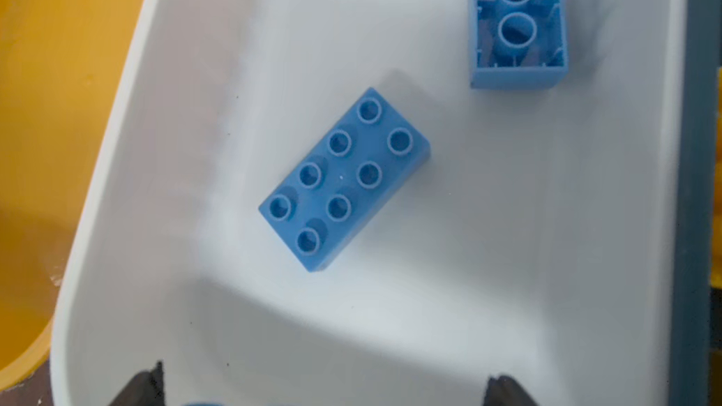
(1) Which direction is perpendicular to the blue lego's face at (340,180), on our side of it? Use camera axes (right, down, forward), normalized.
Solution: x=-0.14, y=-0.04, z=-0.99
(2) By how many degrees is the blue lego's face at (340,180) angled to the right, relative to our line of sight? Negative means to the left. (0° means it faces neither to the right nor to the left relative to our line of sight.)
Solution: -11
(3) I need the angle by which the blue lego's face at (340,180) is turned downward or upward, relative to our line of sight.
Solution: Up by 5°
